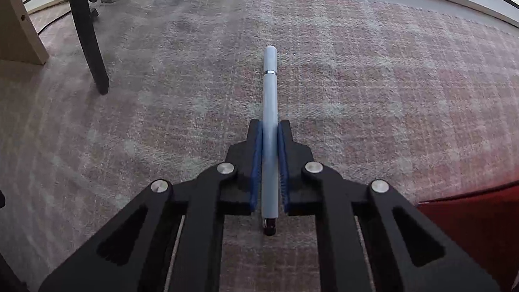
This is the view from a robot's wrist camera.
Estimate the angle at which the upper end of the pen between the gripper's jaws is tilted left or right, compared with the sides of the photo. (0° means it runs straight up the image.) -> 0 degrees.
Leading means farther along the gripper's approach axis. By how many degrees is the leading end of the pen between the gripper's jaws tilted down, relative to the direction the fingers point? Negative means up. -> -41
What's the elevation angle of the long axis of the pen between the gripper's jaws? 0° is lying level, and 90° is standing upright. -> 2 degrees.
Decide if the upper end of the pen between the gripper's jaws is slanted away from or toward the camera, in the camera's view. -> Away from the camera.
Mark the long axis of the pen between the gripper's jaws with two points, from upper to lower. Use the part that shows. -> x=269, y=45 and x=270, y=235
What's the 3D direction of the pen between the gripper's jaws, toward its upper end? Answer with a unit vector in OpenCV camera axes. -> (0.01, -0.97, 0.25)
